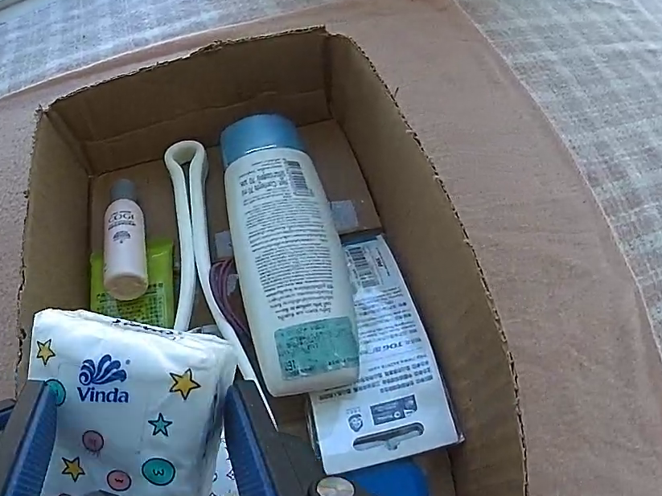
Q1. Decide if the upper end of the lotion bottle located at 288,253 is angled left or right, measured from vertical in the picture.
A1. Left

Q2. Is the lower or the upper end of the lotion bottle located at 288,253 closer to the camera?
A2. Lower

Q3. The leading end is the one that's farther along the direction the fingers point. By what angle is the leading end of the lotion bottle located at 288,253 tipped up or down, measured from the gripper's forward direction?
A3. 43 deg up

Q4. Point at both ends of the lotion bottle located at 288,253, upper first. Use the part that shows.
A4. 253,116 and 314,392

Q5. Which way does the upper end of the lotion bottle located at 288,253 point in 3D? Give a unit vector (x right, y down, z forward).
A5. [-0.23, -0.83, 0.51]

